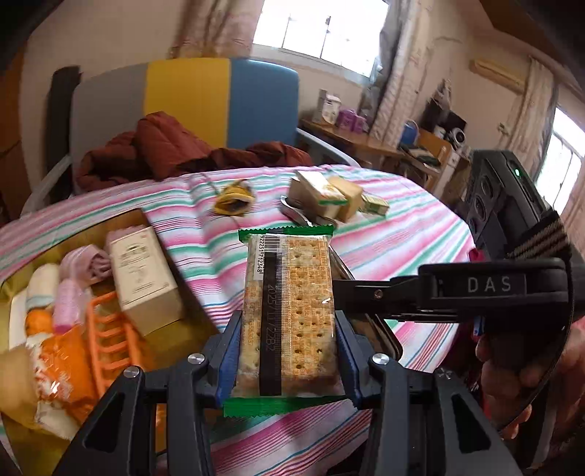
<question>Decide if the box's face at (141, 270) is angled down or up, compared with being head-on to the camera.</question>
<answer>Up</answer>
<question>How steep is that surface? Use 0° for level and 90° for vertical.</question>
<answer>2 deg</answer>
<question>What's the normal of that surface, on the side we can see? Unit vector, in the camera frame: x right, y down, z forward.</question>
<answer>[0.22, -0.76, -0.61]</answer>
